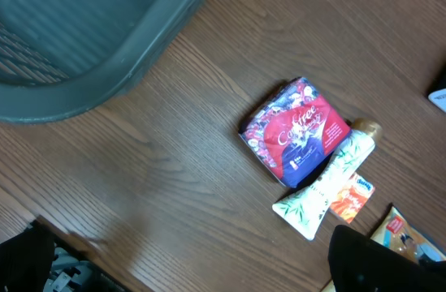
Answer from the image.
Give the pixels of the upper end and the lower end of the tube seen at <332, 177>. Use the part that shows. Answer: <376, 123> and <292, 226>
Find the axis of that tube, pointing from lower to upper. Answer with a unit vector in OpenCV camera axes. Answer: [0.64, -0.75, 0.14]
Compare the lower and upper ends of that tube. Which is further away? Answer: upper
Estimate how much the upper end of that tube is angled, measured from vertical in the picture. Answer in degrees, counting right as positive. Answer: 39
